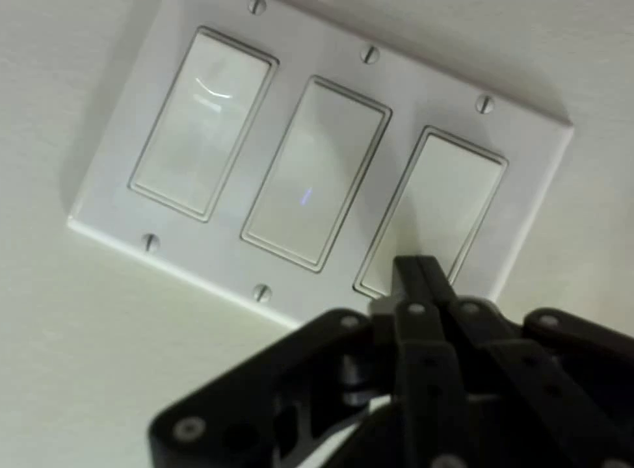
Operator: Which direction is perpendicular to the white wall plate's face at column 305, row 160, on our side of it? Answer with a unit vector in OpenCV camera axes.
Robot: x=-0.03, y=0.01, z=-1.00
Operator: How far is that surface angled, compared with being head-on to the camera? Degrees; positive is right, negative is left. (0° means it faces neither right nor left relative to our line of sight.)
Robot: -3
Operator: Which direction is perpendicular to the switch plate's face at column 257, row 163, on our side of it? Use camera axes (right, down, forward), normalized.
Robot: x=-0.03, y=0.01, z=-1.00
